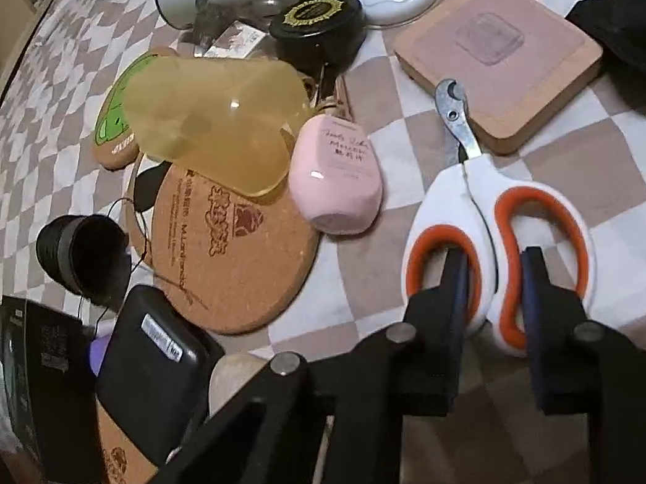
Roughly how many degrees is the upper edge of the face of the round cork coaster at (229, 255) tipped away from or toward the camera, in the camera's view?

12° away from the camera

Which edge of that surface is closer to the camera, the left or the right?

the right edge

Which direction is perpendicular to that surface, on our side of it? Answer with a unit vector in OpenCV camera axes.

(-0.38, -0.19, -0.91)

